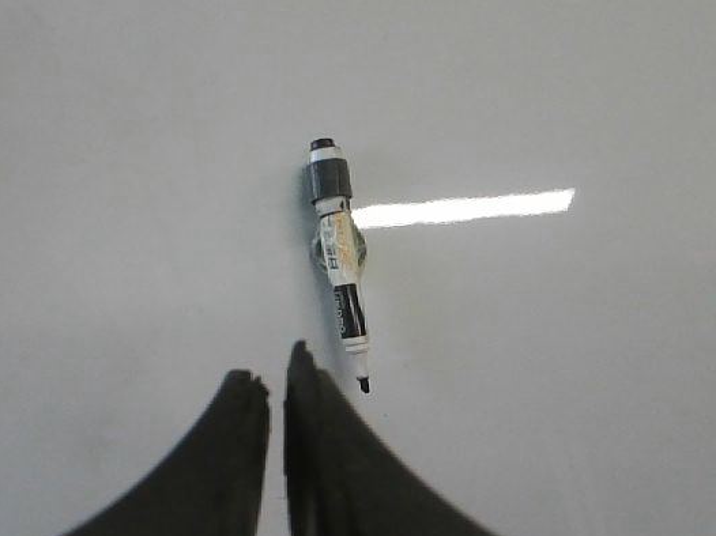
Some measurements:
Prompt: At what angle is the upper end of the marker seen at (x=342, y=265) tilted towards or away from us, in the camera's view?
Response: 0 degrees

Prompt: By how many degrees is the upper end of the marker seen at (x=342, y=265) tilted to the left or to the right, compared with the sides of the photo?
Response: left by 9 degrees

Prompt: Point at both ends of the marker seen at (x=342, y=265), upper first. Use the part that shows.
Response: (x=322, y=138) and (x=363, y=393)

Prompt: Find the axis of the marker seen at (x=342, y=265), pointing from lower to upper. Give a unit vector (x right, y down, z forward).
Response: (-0.16, -0.99, -0.02)

